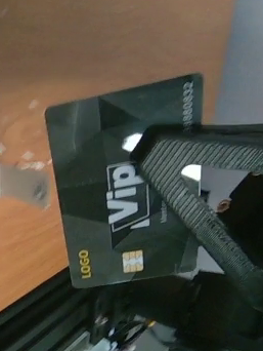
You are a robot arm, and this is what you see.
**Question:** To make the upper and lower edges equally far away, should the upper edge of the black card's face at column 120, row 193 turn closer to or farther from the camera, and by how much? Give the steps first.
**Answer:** Normal (right, down, forward): [0.25, 0.36, -0.90]
Result: Turn it 24 degrees farther from the camera

